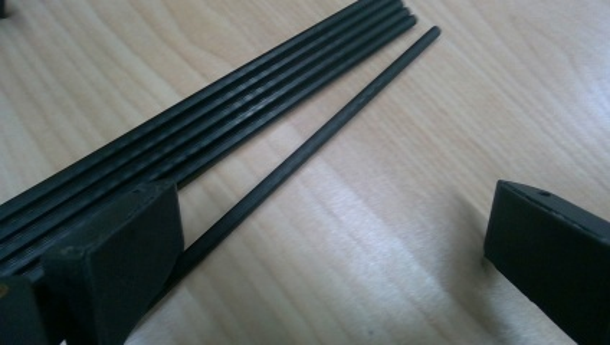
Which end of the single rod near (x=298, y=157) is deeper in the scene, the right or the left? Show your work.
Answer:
Ends: left (x=162, y=282); right (x=438, y=28)
Axis, right to left (right, down, forward): (-0.70, 0.67, -0.25)
Result: Right
